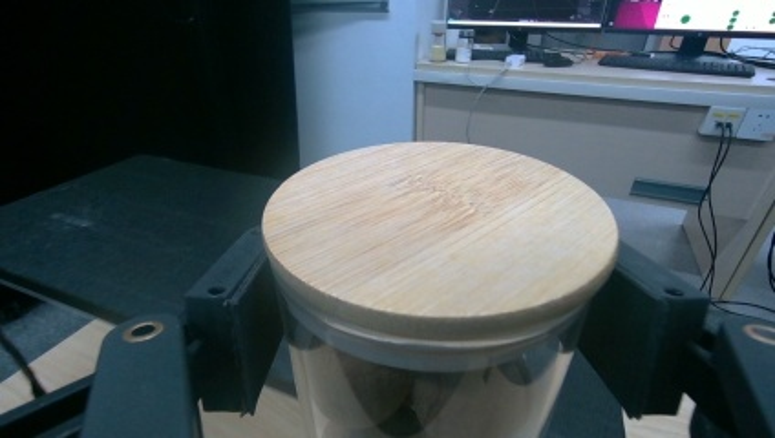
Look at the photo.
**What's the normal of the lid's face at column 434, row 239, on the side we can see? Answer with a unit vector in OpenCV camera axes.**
[-0.01, -0.83, -0.56]

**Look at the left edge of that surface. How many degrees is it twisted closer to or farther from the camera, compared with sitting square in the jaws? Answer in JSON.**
{"direction": "farther", "degrees": 1}

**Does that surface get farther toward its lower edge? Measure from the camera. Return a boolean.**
False

